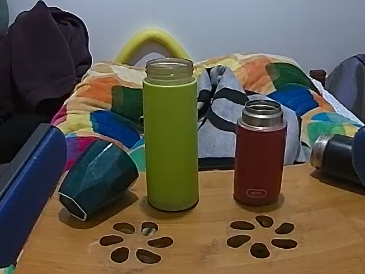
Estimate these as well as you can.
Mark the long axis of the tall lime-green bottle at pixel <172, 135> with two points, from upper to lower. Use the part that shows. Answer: <168, 57> and <176, 212>
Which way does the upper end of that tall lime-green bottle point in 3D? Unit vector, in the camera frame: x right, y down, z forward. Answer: (-0.03, -0.92, -0.39)
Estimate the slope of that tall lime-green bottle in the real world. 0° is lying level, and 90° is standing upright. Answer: 87 deg.
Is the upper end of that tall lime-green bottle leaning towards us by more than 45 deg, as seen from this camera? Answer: No.
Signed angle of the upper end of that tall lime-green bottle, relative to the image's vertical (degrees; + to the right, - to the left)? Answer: -3
